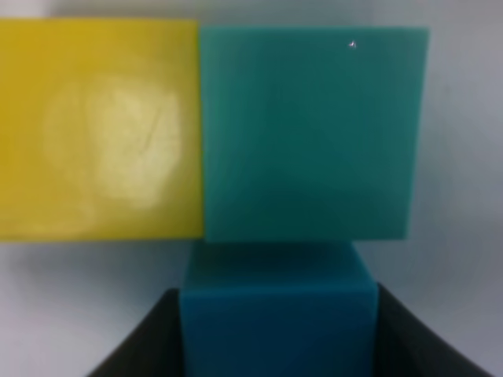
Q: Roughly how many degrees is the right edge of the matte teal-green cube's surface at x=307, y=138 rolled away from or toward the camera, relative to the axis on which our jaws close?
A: Away by 1 degree.
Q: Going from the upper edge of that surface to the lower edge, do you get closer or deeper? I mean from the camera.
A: Deeper.
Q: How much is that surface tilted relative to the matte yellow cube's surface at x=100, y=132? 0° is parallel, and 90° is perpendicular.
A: 2 degrees.
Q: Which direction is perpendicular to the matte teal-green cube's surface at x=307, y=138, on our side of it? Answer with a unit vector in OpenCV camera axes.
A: x=0.04, y=0.26, z=-0.97
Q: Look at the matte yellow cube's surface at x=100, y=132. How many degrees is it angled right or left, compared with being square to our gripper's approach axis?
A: Right by 2 degrees.
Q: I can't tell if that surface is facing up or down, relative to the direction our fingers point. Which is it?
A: Up.
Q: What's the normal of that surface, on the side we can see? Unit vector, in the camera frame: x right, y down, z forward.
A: x=0.06, y=0.24, z=-0.97
